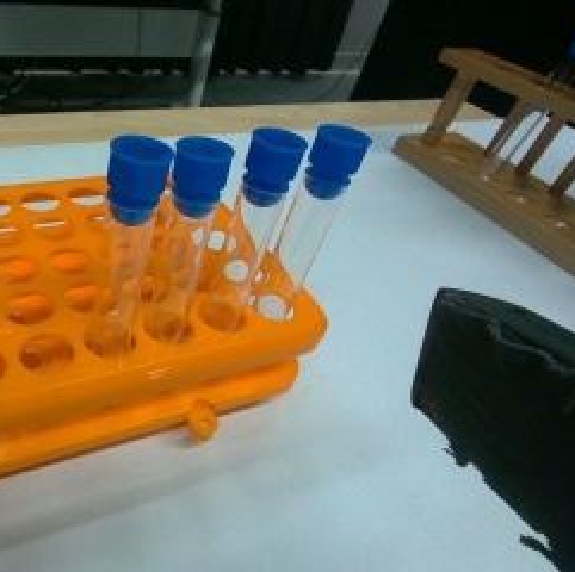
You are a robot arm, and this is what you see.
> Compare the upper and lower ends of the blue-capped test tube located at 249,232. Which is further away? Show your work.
Ends: upper 281,129; lower 218,329
Axis, lower to upper (right, down, forward): x=0.29, y=-0.74, z=-0.61
Result: Lower
